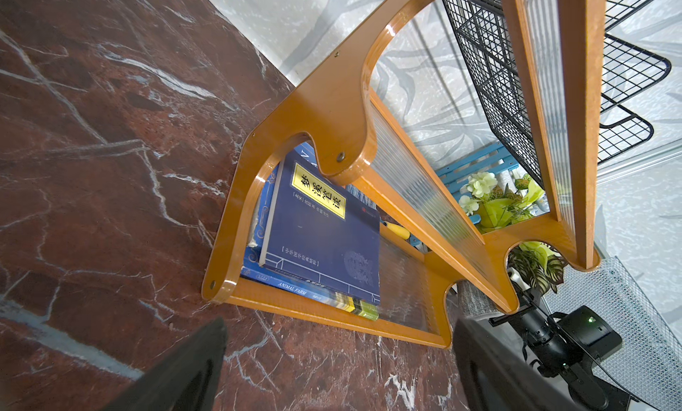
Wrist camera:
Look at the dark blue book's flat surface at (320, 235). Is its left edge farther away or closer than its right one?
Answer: closer
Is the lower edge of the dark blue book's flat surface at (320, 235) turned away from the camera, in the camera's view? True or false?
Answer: false
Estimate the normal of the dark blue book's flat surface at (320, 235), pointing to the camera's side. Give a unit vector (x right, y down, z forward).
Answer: x=0.77, y=-0.31, z=-0.56
